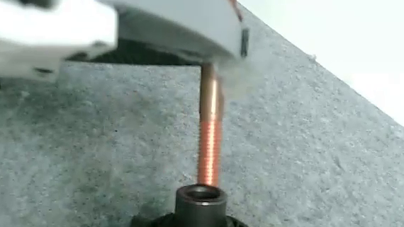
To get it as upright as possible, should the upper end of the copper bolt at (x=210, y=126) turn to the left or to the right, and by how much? Turn it right by 22 degrees.
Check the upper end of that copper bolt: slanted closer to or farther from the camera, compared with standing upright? Farther.
